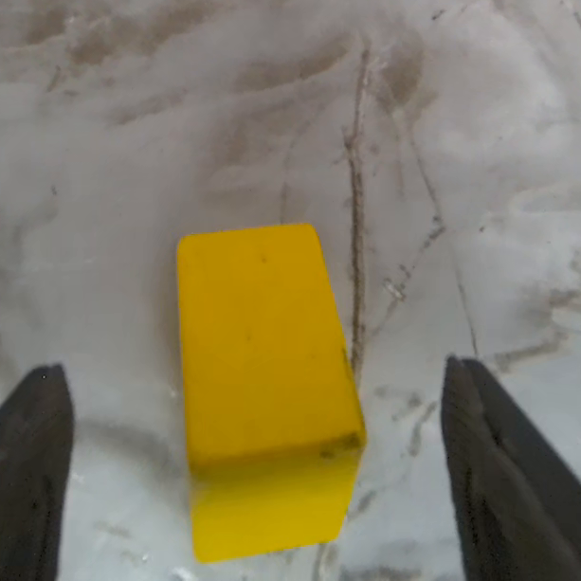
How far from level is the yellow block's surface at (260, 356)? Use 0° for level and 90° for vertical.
38 deg
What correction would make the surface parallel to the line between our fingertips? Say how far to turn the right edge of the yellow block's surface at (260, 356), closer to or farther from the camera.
Turn it closer to the camera by 3 deg
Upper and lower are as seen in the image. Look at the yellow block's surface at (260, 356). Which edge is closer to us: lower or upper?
The lower edge
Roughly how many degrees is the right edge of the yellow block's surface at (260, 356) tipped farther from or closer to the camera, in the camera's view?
Farther from the camera by 3 deg
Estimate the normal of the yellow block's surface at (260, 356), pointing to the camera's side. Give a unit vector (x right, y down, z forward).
x=0.08, y=-0.45, z=-0.89
